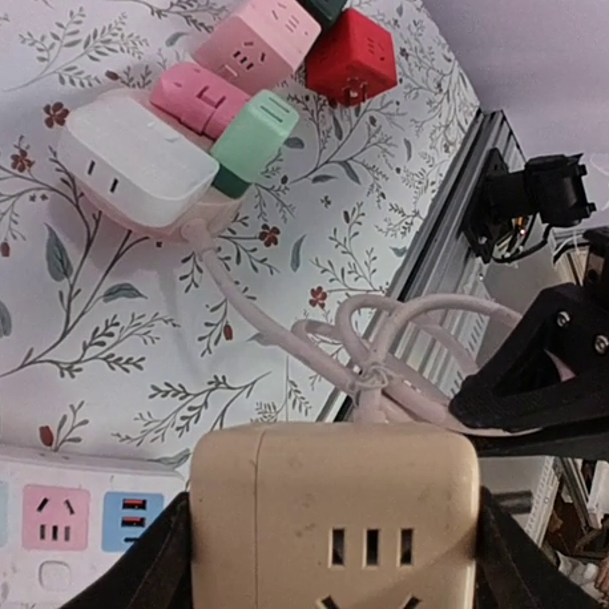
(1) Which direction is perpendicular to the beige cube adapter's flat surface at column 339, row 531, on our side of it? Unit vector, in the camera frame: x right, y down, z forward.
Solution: [-0.08, -0.27, -0.96]
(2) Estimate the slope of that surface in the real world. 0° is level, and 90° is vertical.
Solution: 46°.
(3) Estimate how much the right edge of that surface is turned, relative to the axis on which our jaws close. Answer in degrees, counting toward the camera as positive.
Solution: 1
